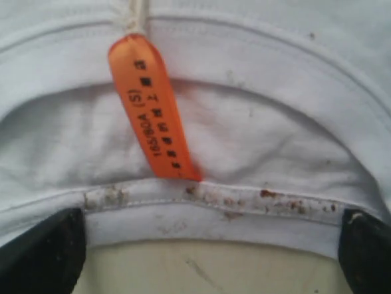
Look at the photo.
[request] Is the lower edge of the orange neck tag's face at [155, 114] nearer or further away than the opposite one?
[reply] Further away
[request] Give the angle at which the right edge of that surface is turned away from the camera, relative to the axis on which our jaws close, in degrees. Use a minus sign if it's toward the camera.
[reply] -1
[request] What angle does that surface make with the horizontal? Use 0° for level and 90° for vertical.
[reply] 11°
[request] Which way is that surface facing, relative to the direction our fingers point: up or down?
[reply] Down
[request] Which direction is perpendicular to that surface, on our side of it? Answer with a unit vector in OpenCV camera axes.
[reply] x=-0.06, y=0.50, z=-0.86
